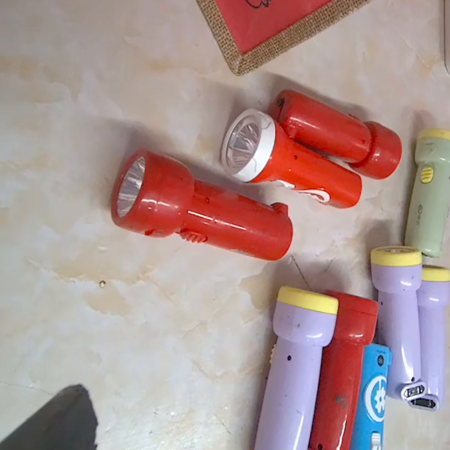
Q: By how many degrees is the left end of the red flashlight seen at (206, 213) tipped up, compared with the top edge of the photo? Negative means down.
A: 17
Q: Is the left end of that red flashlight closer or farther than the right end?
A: Closer.
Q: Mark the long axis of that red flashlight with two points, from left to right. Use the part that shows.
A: (114, 185) and (291, 240)
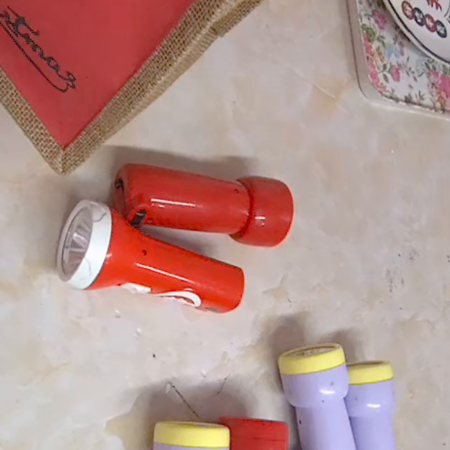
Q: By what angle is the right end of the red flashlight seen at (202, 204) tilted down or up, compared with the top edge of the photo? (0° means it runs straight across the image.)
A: 10 degrees down.
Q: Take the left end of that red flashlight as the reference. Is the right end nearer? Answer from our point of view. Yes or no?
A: No.
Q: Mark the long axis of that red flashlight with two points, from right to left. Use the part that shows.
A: (292, 219) and (113, 188)
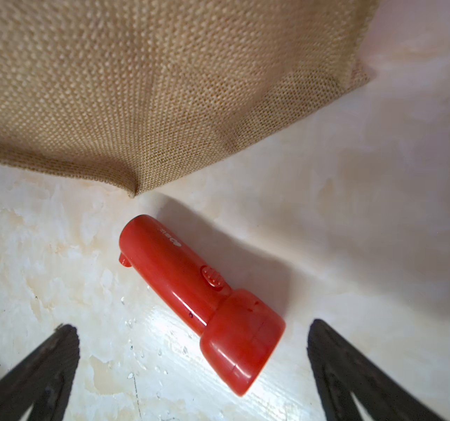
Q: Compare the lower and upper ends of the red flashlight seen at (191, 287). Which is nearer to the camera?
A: Lower.
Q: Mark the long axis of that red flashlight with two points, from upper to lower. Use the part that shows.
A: (128, 222) and (265, 363)
